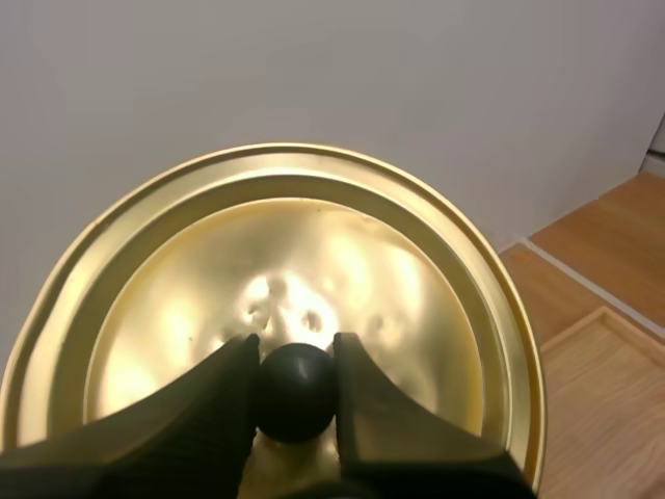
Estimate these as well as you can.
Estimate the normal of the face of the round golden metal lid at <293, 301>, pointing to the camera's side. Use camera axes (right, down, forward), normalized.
x=0.04, y=-0.25, z=-0.97
